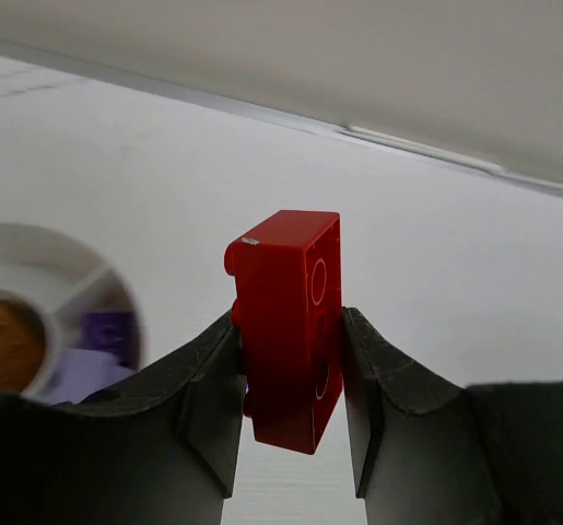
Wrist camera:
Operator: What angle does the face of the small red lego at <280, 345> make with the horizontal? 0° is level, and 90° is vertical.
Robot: 54 deg.
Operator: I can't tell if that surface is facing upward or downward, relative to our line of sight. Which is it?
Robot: Down.
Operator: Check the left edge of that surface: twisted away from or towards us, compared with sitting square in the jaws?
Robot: Away.
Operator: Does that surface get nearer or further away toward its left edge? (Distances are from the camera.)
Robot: Further away.
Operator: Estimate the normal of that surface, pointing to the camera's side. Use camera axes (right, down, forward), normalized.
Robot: x=-0.32, y=0.37, z=-0.87
